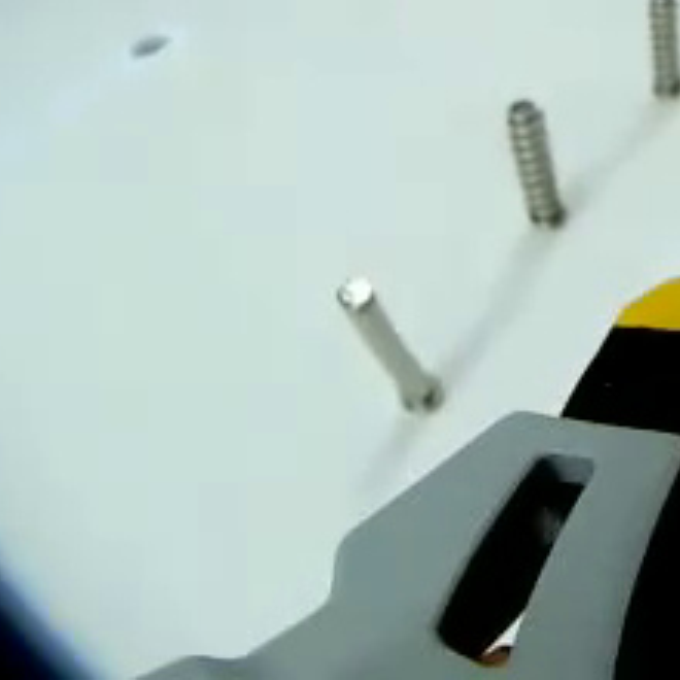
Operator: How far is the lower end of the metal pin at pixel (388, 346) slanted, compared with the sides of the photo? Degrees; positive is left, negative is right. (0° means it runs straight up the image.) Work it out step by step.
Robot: Ends: lower (433, 408); upper (347, 281)
Result: -34
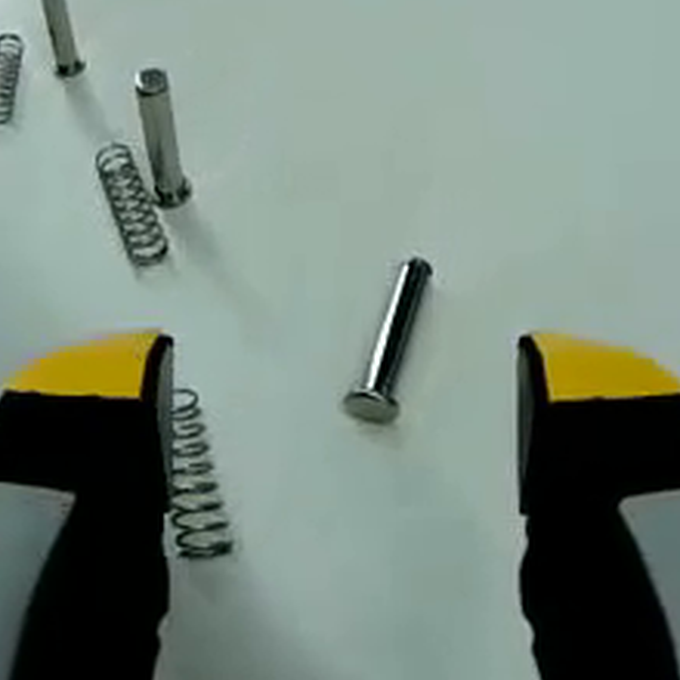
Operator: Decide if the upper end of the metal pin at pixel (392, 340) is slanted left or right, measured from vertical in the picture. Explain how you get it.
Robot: Ends: upper (417, 257); lower (365, 421)
Result: Right
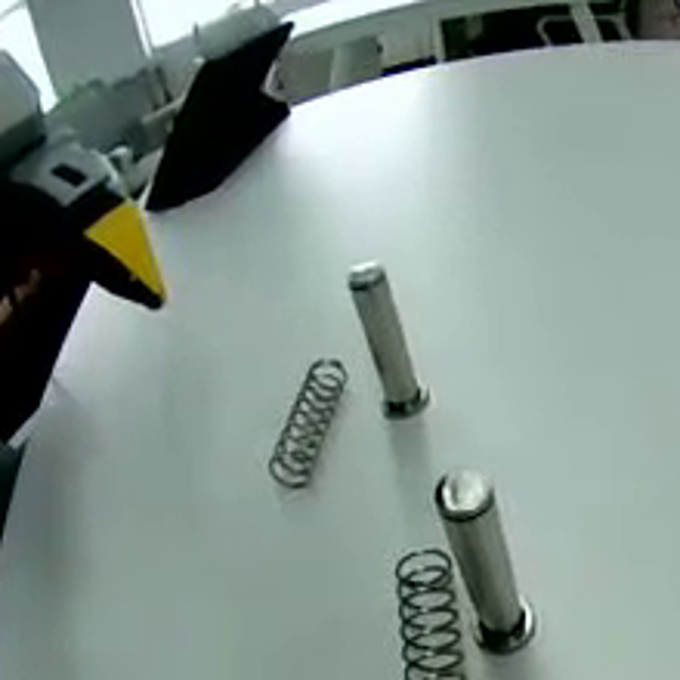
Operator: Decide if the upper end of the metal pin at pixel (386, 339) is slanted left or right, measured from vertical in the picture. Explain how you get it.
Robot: Ends: upper (363, 263); lower (411, 415)
Result: Left
